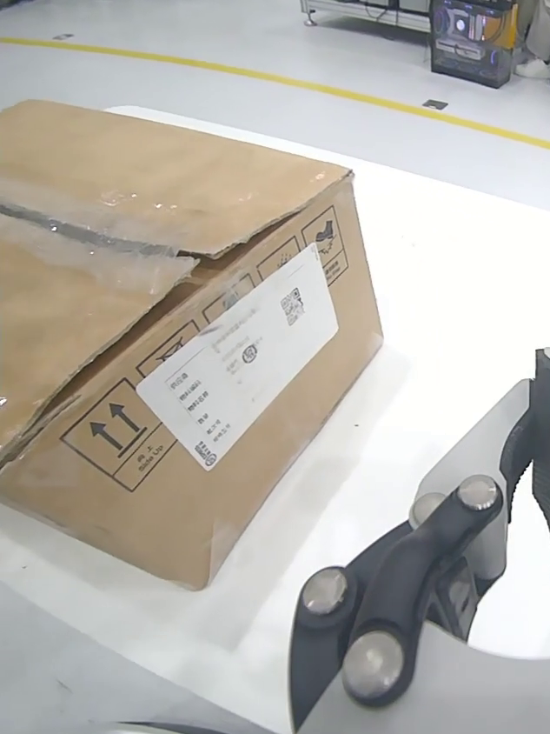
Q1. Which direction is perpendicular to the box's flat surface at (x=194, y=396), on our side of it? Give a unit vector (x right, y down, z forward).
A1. x=0.75, y=0.29, z=-0.59

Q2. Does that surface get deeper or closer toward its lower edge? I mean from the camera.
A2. deeper

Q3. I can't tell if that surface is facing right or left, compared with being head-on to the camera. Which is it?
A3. right

